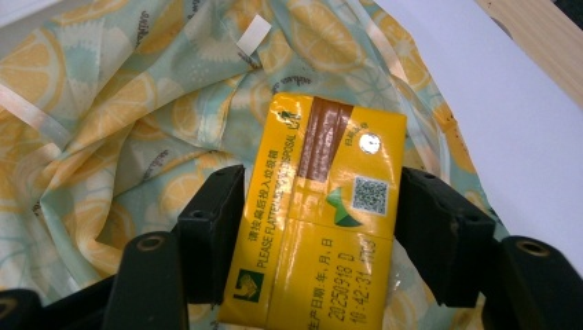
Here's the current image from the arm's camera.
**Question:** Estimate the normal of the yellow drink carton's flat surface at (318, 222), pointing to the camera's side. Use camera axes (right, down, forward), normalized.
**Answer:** [0.04, -0.27, -0.96]

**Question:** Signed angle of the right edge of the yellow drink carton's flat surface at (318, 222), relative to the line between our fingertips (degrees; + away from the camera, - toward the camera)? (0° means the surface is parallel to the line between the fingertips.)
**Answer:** 2

